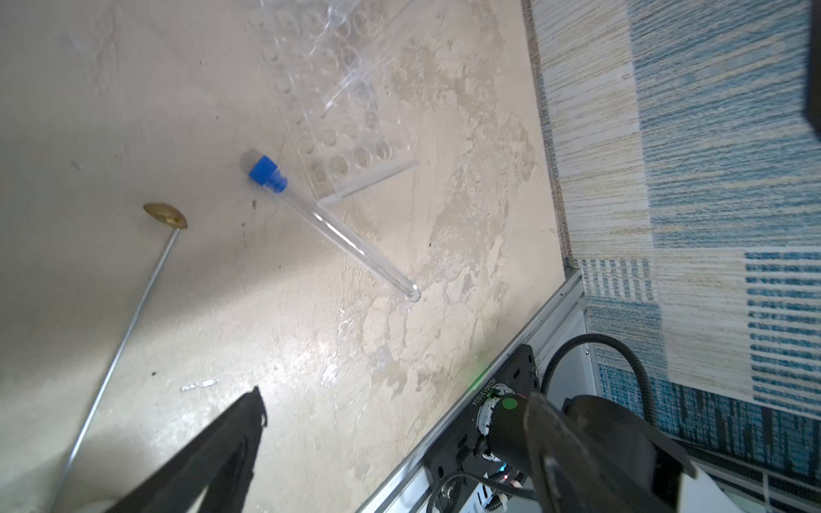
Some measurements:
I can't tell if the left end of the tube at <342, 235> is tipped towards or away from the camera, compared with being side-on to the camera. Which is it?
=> towards the camera
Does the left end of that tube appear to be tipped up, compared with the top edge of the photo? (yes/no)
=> yes
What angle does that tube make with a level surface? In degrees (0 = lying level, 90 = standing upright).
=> 1°
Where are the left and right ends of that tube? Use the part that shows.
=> <253, 166> and <420, 297>
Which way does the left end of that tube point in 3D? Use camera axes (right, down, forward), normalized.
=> [-0.63, -0.52, -0.58]
